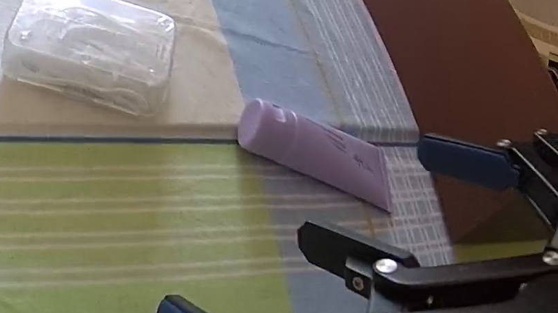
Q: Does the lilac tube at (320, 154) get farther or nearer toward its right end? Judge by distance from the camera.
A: Farther.
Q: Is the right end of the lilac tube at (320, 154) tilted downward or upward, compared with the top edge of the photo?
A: Downward.
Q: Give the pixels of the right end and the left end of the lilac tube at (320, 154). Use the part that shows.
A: (398, 192) and (240, 118)
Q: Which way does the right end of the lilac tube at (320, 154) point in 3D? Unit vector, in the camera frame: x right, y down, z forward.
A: (0.80, 0.31, 0.52)
